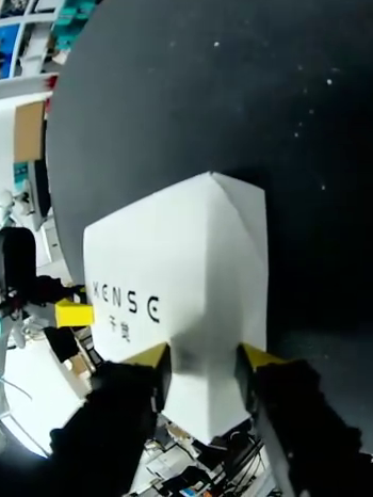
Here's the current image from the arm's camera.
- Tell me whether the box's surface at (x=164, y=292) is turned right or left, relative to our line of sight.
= left
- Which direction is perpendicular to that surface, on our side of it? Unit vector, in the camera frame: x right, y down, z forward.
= (-0.74, 0.00, -0.67)
